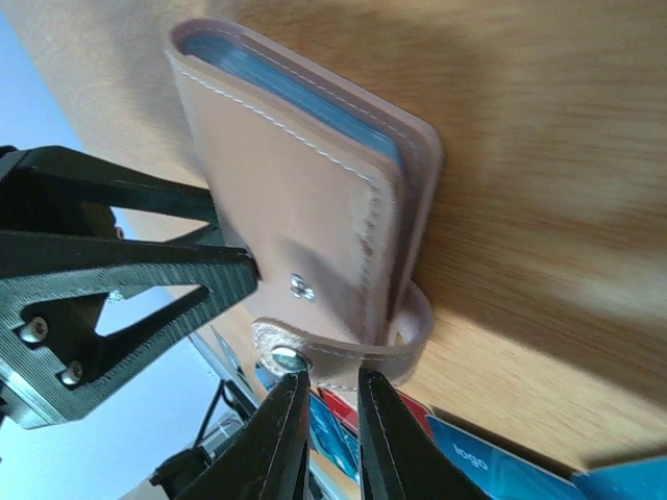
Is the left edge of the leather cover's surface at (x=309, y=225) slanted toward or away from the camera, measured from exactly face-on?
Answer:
away from the camera
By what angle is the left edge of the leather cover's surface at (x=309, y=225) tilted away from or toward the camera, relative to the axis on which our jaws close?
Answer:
away from the camera by 45 deg
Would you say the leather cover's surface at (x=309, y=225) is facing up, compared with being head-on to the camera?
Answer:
nope
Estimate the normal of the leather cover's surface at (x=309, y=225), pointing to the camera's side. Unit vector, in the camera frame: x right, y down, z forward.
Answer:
[-0.71, 0.53, -0.47]
